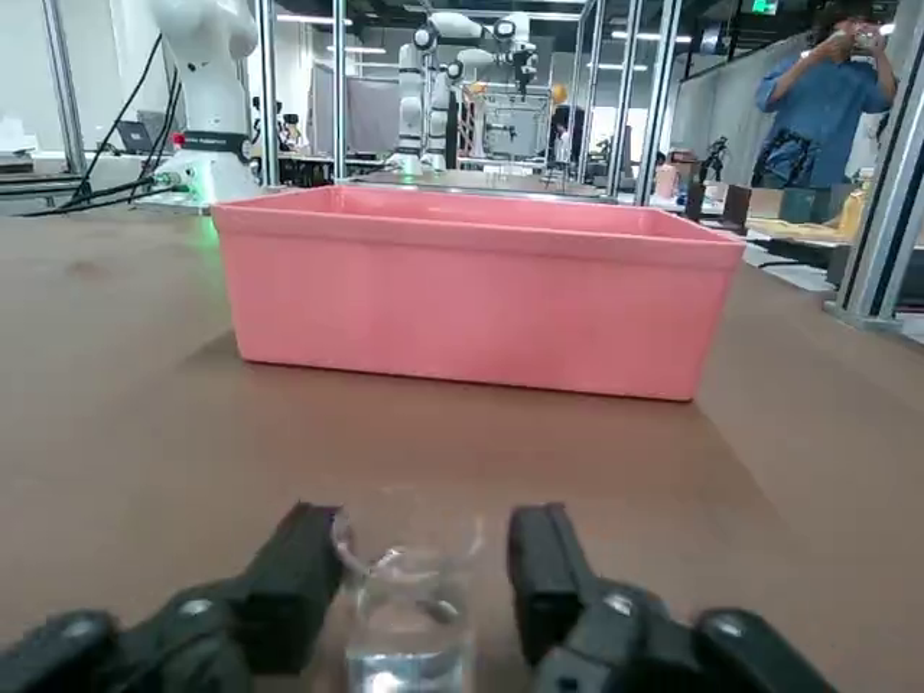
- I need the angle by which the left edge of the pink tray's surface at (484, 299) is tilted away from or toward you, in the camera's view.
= Away from me by 4 degrees
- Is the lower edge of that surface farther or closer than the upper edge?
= Farther
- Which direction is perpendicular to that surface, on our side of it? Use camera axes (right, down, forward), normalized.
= (-0.11, 0.41, -0.91)
